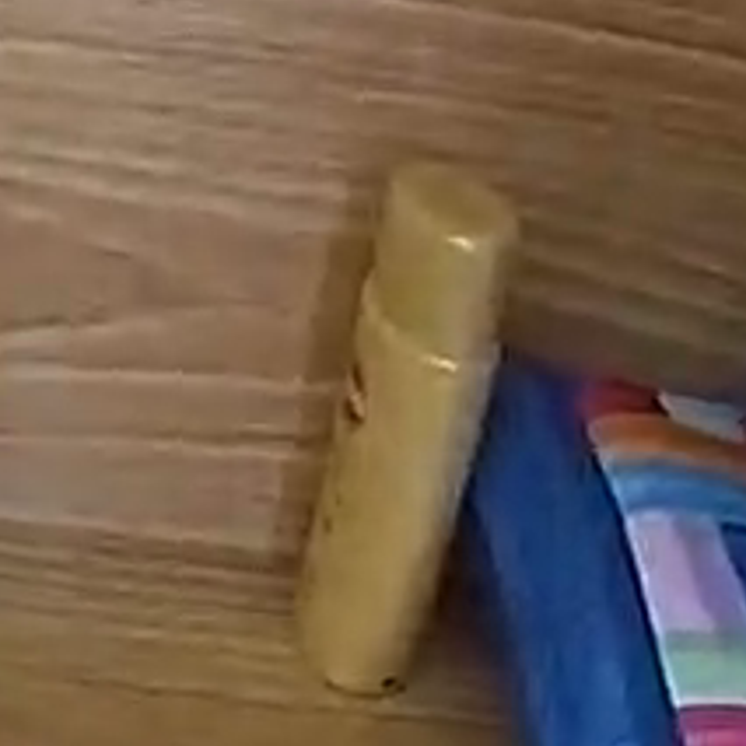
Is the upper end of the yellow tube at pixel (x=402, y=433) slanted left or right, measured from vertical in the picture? Right
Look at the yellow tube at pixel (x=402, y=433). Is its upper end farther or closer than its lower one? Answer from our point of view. Closer
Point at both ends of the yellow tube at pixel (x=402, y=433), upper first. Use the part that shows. (x=452, y=166) and (x=342, y=699)
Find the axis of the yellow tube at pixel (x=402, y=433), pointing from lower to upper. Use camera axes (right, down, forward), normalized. (0.18, -0.90, -0.40)
